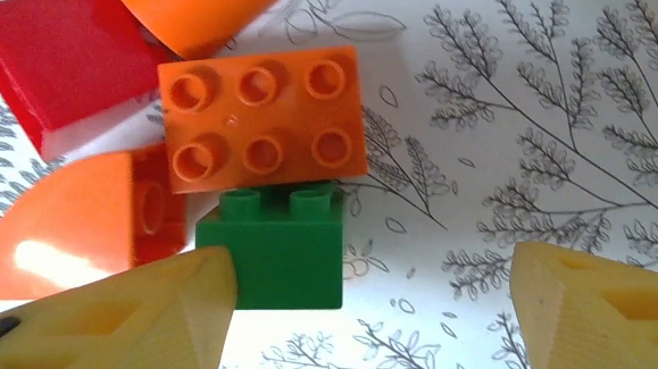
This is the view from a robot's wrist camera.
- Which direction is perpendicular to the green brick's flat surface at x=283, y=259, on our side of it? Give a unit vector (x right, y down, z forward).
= x=-0.05, y=0.27, z=-0.96
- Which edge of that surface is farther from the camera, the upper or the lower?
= the lower edge
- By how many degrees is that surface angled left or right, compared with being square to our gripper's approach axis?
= 2 degrees right
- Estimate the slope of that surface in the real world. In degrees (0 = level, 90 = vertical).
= 4 degrees
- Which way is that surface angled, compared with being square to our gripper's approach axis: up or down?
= up
